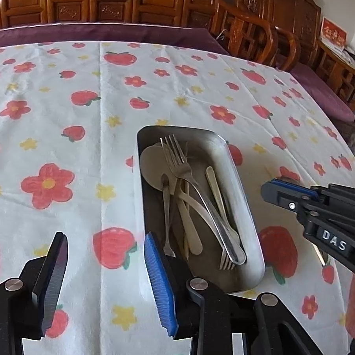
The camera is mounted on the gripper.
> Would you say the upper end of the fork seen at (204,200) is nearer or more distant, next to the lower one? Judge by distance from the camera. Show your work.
Ends: upper (161,138); lower (242,264)
Axis, lower to upper (right, down, forward): x=-0.51, y=-0.77, z=0.38
Result: More distant
